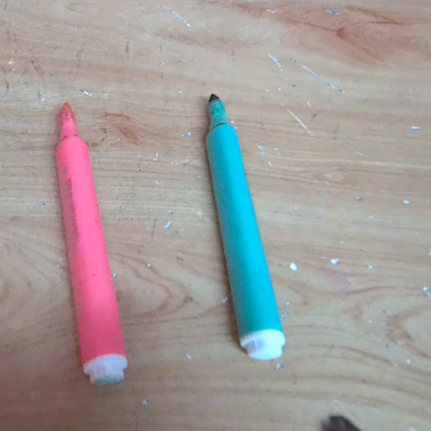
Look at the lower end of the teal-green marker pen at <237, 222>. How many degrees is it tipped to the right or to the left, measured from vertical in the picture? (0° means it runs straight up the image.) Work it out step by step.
Ends: lower <263, 359>; upper <213, 95>
Result: to the right by 11 deg

